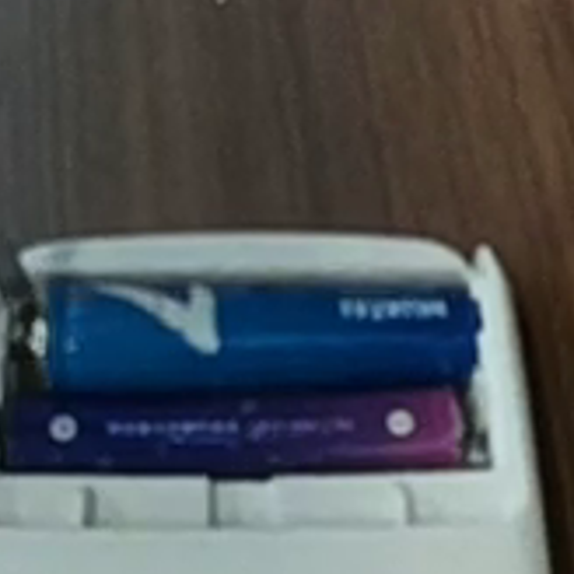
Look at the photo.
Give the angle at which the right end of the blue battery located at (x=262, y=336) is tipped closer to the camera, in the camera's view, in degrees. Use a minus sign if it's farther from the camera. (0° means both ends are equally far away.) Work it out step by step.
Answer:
Ends: right (x=478, y=335); left (x=47, y=335)
Axis, left to right (right, down, forward): [0.99, 0.00, 0.10]
Result: -5
